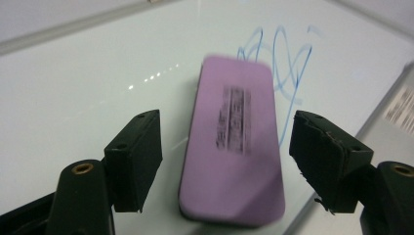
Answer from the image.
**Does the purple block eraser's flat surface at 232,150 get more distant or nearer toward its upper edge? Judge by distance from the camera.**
More distant.

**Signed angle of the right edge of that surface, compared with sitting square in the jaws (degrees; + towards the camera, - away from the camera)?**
-5

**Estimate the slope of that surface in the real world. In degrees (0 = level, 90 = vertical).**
2 degrees.

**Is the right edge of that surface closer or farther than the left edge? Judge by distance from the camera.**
Farther.

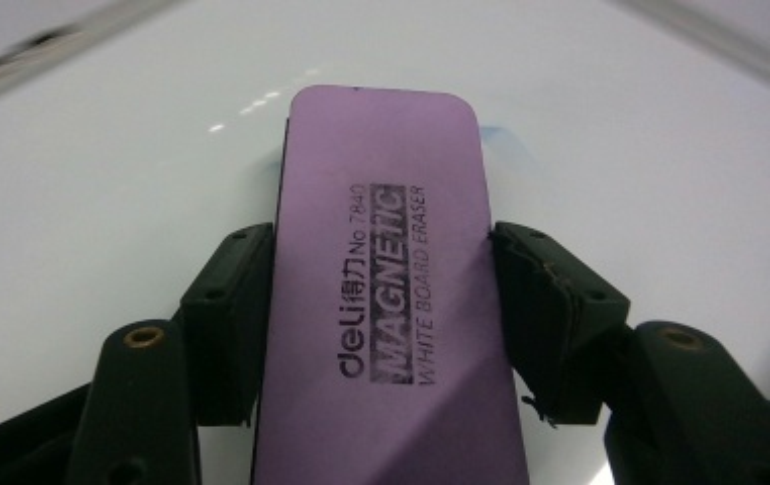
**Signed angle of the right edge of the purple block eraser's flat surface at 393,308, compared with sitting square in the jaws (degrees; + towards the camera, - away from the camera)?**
-4

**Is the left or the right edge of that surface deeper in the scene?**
Right.

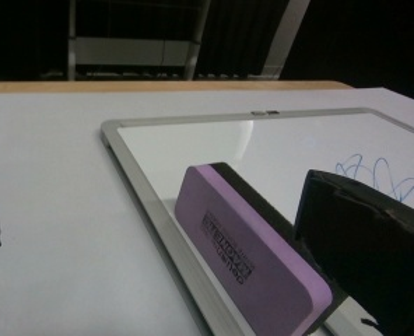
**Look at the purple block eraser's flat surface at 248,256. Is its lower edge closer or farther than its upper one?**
Farther.

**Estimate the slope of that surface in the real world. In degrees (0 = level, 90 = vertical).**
86 degrees.

